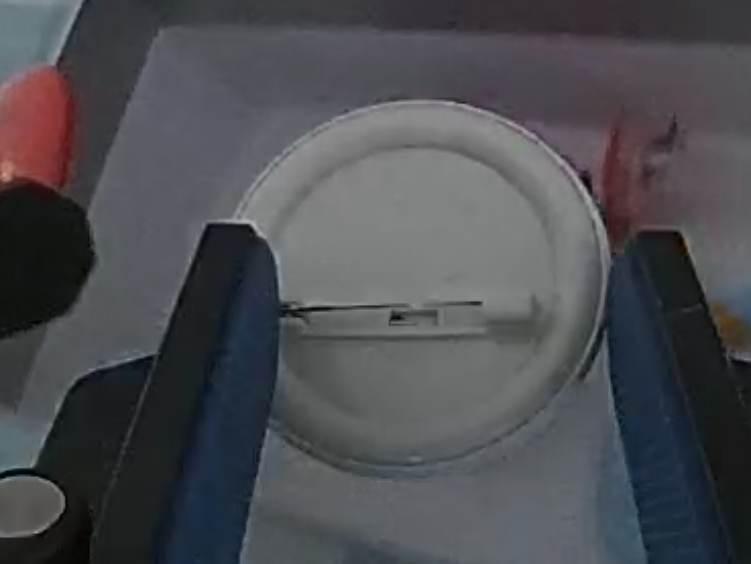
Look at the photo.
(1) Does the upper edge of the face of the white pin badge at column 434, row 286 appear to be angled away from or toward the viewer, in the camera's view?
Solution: Away.
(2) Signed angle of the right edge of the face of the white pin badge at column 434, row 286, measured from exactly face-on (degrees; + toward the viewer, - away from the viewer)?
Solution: 6
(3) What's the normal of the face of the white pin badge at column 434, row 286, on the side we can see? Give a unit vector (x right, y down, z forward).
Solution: x=-0.15, y=-0.24, z=-0.96
